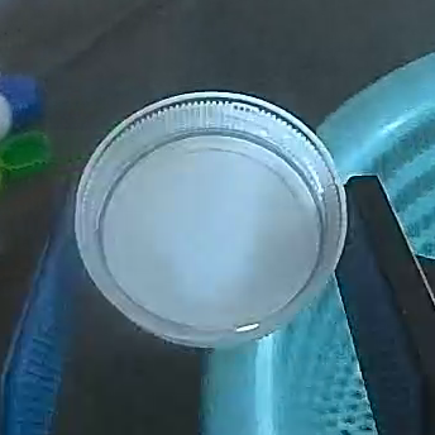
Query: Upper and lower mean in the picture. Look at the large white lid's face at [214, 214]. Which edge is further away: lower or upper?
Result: the upper edge
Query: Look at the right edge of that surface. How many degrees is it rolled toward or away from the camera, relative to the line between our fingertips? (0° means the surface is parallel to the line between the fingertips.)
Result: toward the camera by 1 degree
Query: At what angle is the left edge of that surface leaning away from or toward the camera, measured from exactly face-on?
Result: 0 degrees
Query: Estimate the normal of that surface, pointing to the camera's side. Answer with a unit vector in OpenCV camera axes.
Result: x=0.00, y=-0.35, z=-0.94
